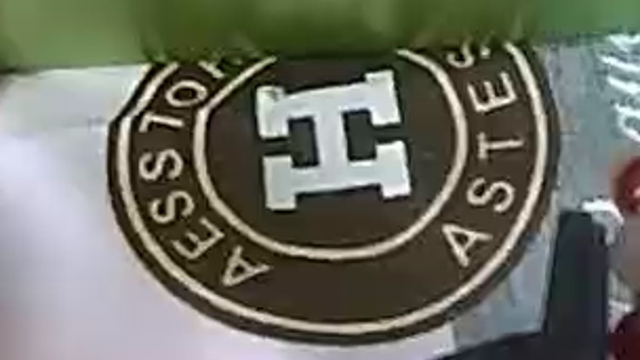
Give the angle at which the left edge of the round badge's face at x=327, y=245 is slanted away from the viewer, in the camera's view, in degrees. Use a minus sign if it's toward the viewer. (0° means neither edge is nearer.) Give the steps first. Normal (right, down, forward): (-0.10, -0.44, -0.89)
Result: 6
